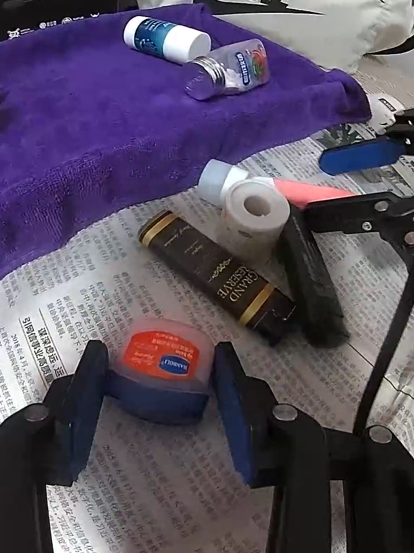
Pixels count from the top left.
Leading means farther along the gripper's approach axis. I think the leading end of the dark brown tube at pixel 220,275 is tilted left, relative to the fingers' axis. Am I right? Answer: Yes
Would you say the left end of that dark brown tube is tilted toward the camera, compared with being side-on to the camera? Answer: No
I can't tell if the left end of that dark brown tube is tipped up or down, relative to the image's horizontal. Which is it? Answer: Up
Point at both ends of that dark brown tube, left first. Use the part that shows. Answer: 147,220 and 292,332
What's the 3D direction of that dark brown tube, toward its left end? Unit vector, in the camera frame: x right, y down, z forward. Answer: x=-0.78, y=-0.60, z=0.20
